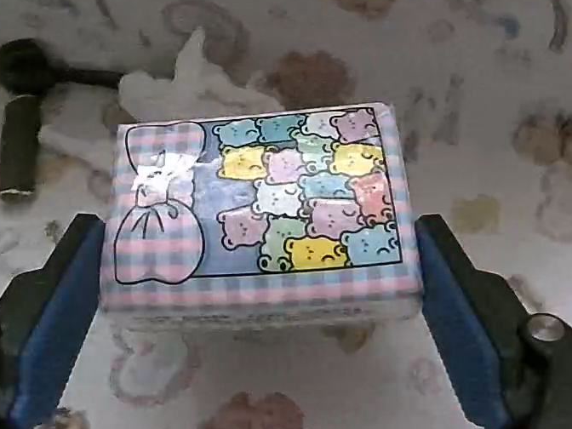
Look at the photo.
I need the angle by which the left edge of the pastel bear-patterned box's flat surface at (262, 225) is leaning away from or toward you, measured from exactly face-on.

5 deg away from me

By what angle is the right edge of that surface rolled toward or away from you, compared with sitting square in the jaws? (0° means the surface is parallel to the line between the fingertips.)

5 deg toward me

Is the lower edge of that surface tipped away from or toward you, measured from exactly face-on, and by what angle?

21 deg toward me

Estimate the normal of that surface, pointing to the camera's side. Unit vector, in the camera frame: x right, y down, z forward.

x=-0.04, y=-0.37, z=-0.93

